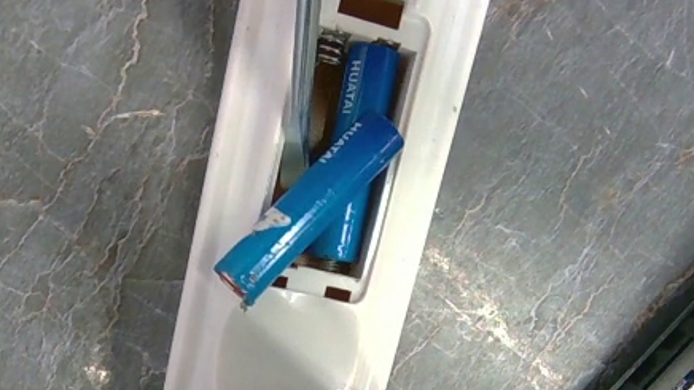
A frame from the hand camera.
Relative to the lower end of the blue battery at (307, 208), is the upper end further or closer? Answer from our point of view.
further
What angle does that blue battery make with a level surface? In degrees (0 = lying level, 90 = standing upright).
5°
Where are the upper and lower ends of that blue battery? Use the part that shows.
(391, 123) and (229, 289)
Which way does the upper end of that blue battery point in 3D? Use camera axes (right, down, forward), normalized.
x=0.68, y=-0.69, z=0.26
